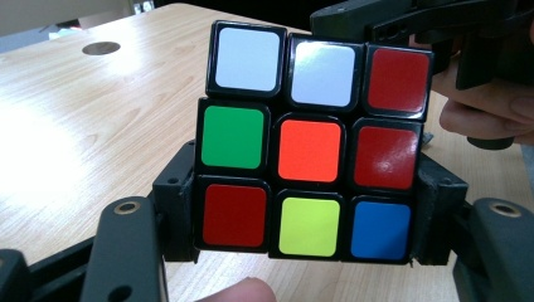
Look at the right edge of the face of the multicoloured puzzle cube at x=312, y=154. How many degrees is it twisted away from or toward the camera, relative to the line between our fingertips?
1° away
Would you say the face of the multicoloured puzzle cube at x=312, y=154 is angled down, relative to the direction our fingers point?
No
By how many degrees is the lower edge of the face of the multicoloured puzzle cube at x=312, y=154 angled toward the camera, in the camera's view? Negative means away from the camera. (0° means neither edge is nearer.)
-6
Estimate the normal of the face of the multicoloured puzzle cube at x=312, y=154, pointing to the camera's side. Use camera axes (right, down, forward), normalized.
x=0.01, y=0.09, z=-1.00
